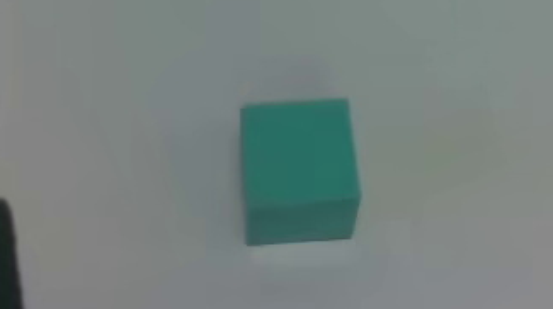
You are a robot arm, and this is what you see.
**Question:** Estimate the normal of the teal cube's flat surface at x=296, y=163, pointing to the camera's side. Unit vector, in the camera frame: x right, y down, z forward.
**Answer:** [0.00, -0.44, -0.90]

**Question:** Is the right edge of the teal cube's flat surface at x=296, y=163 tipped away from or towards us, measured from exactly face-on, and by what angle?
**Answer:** Away by 1 degree.

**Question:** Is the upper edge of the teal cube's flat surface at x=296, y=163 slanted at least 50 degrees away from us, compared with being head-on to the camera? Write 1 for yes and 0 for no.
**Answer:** 0

